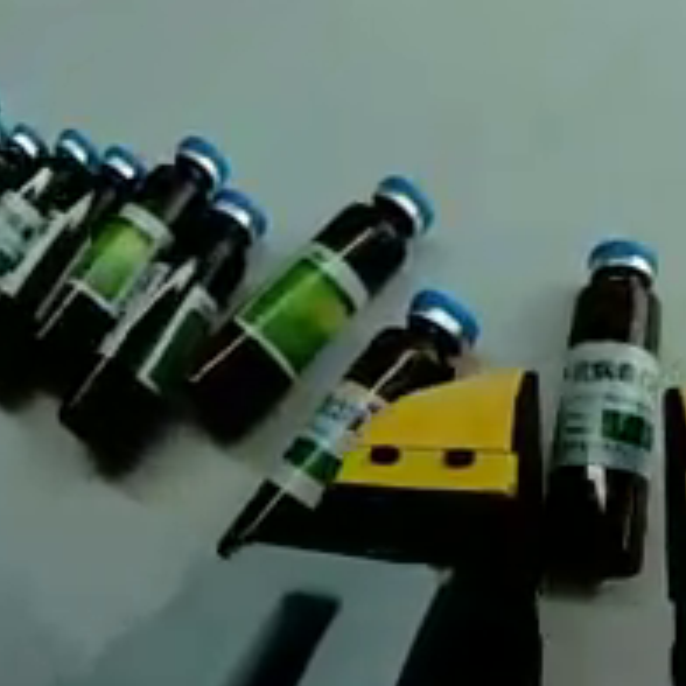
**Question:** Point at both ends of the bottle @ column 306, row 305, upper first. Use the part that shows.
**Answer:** column 418, row 190 and column 198, row 419

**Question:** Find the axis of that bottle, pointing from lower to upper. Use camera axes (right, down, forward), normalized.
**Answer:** [0.65, -0.72, 0.23]

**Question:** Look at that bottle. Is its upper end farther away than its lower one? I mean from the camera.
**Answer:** yes

